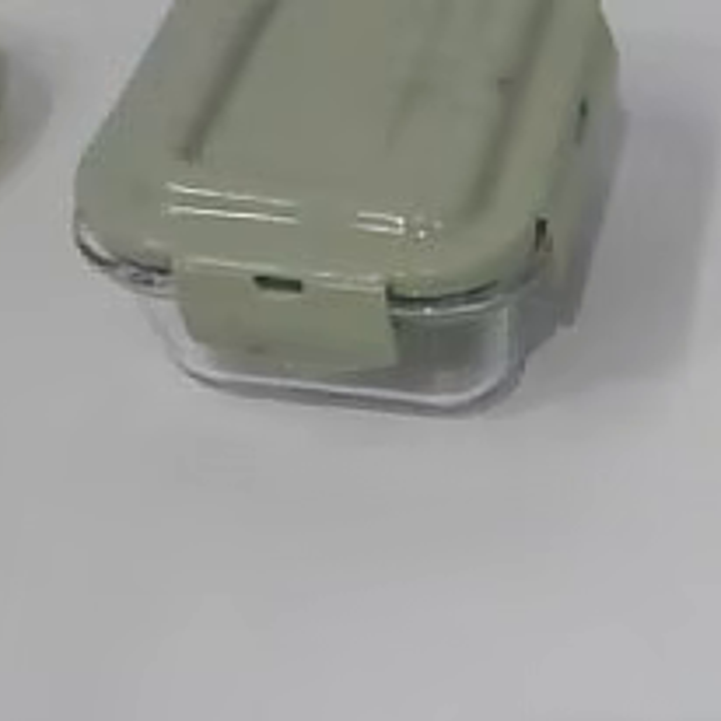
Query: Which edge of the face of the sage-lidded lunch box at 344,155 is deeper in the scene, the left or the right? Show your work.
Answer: Normal (right, down, forward): [-0.11, -0.74, -0.66]
Result: the left edge
